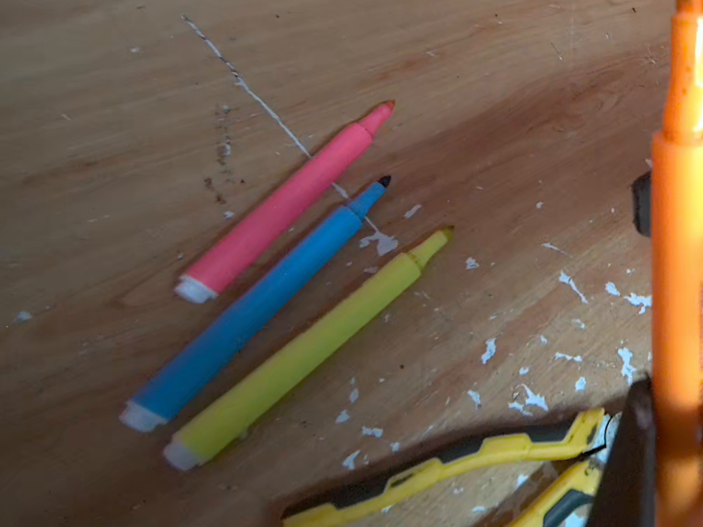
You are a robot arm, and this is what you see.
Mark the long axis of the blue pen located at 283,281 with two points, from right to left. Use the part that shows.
390,177 and 131,428

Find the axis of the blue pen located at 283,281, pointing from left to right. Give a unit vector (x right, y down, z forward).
x=0.63, y=-0.75, z=0.21

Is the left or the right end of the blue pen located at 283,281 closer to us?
Left

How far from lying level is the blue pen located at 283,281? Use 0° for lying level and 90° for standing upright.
0°

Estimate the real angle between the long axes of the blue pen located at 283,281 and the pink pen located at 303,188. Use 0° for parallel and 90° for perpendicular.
4°

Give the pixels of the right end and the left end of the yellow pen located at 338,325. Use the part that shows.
452,229 and 172,465

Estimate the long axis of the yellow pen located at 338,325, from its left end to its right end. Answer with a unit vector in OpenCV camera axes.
x=0.77, y=-0.63, z=0.14

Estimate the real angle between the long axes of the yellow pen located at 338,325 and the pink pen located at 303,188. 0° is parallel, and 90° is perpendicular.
15°

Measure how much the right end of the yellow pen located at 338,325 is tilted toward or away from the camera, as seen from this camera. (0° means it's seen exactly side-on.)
Away by 5°

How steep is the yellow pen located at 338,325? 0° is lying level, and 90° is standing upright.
0°

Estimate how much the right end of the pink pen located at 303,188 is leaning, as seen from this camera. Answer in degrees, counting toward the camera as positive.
-17

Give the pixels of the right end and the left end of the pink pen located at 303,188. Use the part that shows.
394,101 and 186,299

